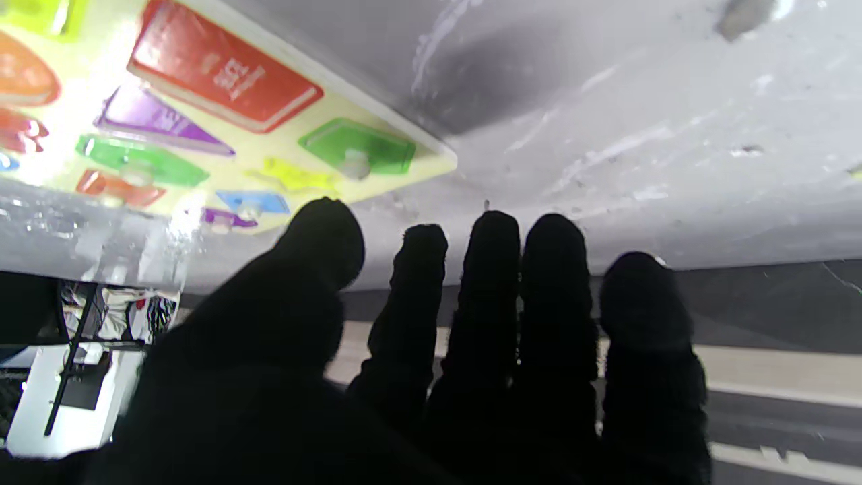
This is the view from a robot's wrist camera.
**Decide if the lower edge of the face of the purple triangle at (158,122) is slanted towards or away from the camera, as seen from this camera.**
away

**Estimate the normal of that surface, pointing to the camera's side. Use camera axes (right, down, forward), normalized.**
x=-0.04, y=0.96, z=-0.26

